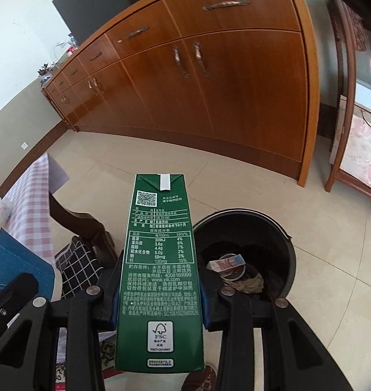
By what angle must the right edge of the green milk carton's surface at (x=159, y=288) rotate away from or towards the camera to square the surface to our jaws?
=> turn it away from the camera by 4°
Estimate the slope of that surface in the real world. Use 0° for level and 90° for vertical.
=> 19°
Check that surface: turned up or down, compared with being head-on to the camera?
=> up
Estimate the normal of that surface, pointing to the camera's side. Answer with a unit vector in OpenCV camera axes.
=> x=0.04, y=-0.71, z=-0.70
